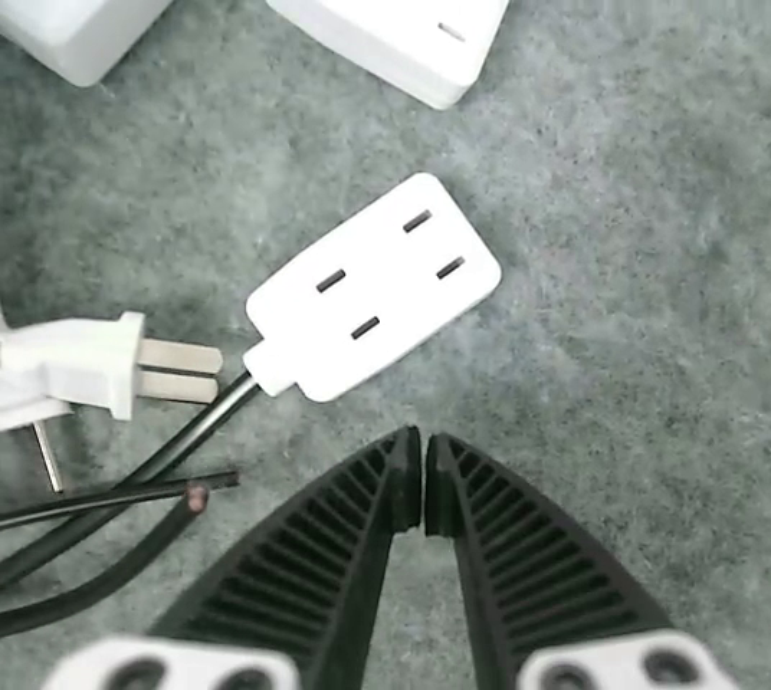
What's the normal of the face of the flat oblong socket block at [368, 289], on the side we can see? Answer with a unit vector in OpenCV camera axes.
x=-0.04, y=-0.05, z=-1.00

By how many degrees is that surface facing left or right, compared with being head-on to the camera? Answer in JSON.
{"direction": "left", "degrees": 4}

